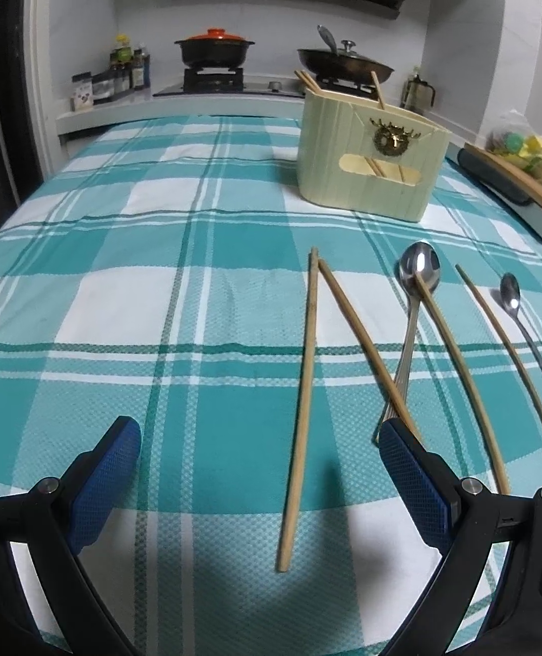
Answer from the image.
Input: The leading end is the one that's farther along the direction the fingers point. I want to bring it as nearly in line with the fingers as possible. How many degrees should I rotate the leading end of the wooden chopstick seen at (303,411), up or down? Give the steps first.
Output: Ends: upper (314,247); lower (282,572)
Axis, lower to upper (right, down, forward): [0.14, -0.73, 0.66]
Fingers: [-0.05, -0.24, 0.97]
Result: turn it down by 34°
